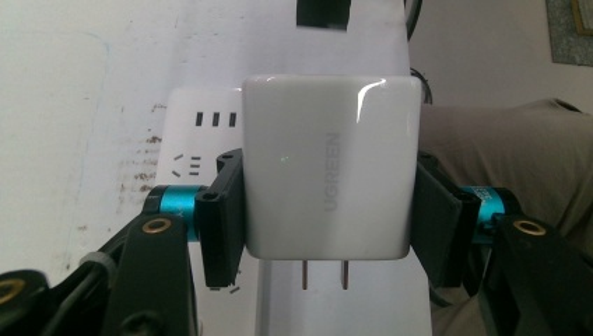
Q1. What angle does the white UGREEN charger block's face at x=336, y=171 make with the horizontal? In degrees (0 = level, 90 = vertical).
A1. 26°

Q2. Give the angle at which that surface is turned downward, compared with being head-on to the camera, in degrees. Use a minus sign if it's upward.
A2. 11

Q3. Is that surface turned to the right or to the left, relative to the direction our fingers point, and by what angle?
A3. 0°

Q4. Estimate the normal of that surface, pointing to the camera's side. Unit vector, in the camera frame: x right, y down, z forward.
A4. (-0.01, 0.18, -0.98)

